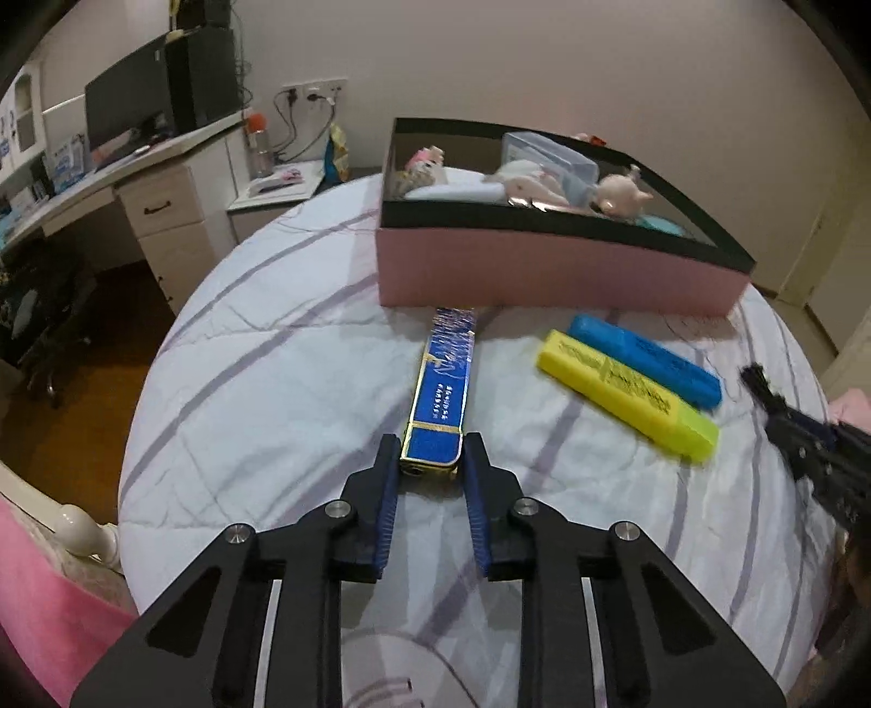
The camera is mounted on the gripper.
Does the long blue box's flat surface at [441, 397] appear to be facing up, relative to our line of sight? yep
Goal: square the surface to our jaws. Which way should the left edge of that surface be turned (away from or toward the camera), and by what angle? turn it away from the camera by 4°
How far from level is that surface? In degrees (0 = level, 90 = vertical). 3°
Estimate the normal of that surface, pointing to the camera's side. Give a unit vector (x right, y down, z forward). x=0.09, y=-0.69, z=-0.72
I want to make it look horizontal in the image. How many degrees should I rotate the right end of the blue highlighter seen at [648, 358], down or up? turn it up by 29°
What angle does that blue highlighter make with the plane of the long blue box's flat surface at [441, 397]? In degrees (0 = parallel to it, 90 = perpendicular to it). 4°
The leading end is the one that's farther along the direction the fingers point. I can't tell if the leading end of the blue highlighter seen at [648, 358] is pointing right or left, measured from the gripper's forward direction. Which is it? left
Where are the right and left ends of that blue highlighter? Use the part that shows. [721, 402] and [572, 318]
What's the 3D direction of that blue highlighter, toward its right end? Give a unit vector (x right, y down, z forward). x=0.88, y=0.42, z=-0.20
